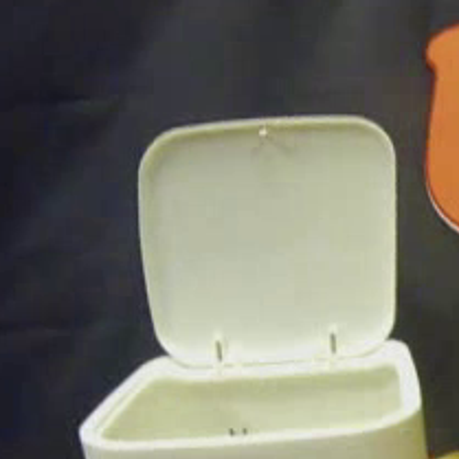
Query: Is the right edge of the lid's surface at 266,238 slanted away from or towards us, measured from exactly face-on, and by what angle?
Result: 7° towards us
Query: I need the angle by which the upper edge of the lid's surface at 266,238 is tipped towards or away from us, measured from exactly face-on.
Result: 10° towards us
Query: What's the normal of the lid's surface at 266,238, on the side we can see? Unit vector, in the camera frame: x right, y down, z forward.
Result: (-0.18, 0.16, -0.97)
